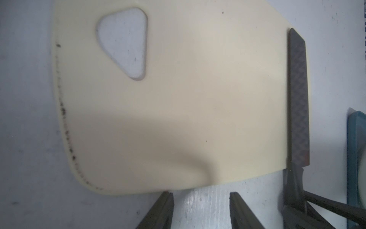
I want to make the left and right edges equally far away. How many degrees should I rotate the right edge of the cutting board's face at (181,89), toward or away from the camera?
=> Turn it 25° toward the camera
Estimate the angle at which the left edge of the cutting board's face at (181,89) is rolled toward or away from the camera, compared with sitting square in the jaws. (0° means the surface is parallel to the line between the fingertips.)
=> 27° toward
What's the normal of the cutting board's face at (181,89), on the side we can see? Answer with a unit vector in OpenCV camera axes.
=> x=0.43, y=-0.05, z=-0.90
